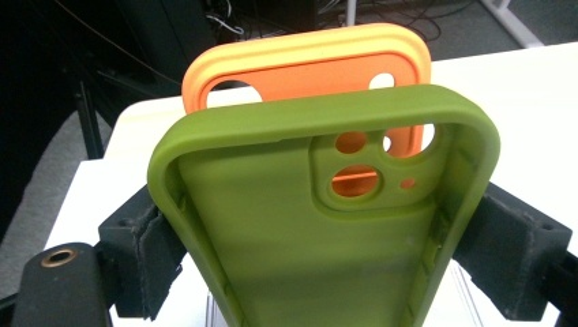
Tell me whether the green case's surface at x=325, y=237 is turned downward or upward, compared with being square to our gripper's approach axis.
Downward
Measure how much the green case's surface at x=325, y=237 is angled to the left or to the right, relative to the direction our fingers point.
2° to the right
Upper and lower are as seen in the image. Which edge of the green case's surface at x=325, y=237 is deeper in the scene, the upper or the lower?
The lower edge
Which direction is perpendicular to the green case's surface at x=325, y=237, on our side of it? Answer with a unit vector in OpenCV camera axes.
[0.04, 0.57, -0.82]
